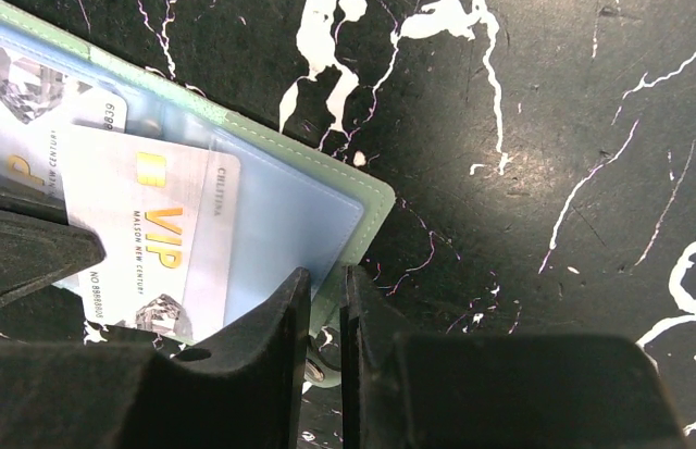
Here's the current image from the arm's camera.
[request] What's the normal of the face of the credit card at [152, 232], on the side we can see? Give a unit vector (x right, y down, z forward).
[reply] x=-0.04, y=0.50, z=-0.87
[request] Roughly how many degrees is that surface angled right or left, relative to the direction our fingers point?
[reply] Left by 4°
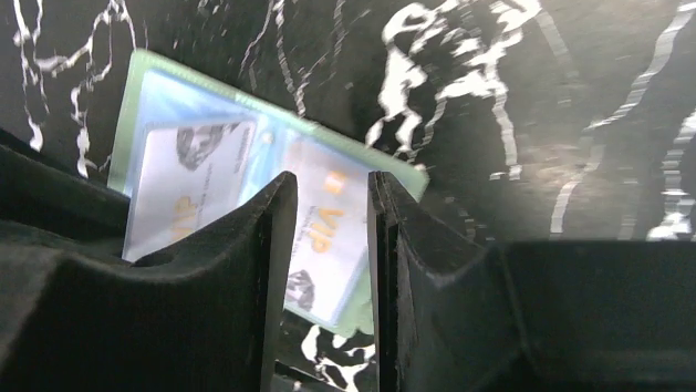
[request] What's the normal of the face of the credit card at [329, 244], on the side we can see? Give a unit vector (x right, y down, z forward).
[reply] x=-0.22, y=0.38, z=-0.90
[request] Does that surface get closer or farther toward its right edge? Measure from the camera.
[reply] Closer
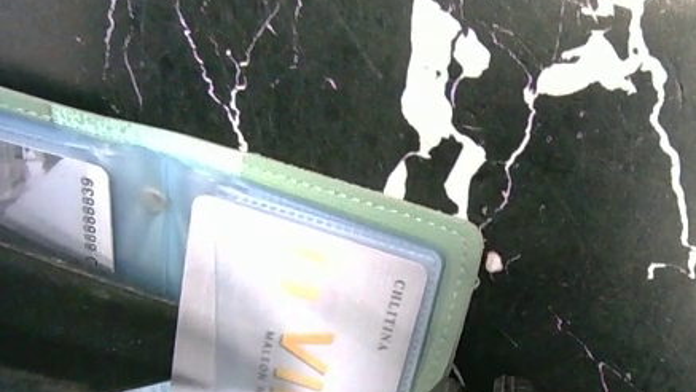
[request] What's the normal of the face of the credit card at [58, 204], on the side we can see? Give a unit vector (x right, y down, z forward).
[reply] x=-0.34, y=0.18, z=-0.92
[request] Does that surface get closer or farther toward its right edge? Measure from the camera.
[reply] Closer
